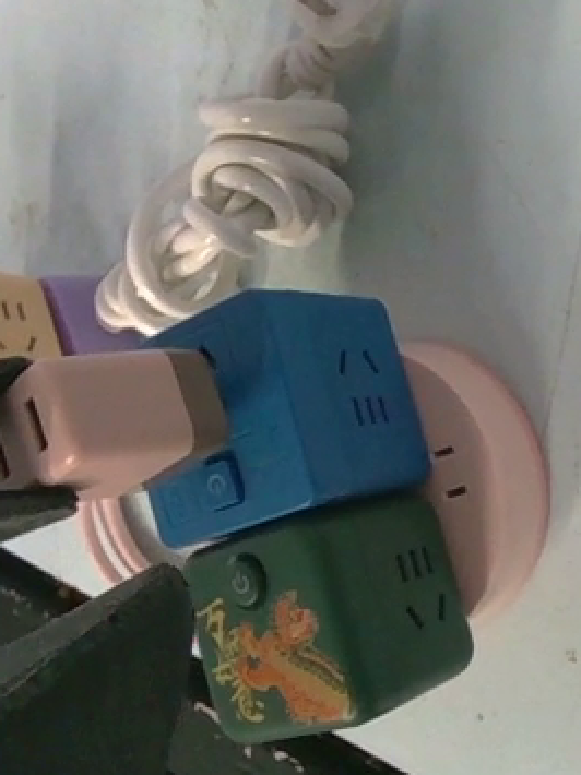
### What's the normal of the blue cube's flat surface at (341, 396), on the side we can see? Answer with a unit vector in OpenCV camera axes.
x=0.68, y=-0.33, z=-0.66

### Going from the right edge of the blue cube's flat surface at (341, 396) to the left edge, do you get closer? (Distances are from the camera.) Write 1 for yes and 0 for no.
1

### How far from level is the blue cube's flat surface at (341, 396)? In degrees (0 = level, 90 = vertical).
89 degrees.

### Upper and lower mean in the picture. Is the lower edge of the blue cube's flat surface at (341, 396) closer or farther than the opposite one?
Closer.

